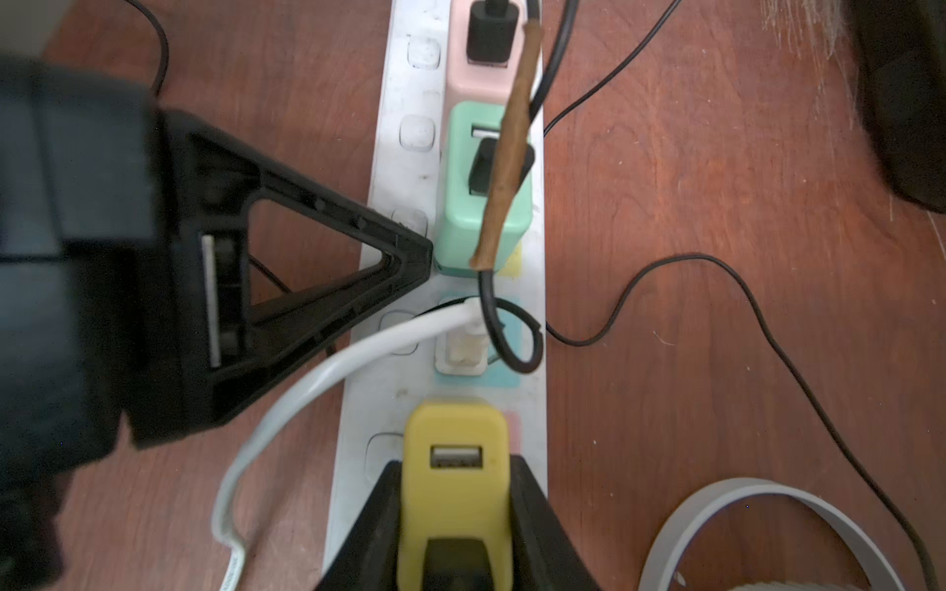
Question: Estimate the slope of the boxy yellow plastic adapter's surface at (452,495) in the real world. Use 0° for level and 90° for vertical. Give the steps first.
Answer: Normal (right, down, forward): [0.06, -0.21, -0.98]
Up: [0.16, -0.25, -0.96]
Result: 6°

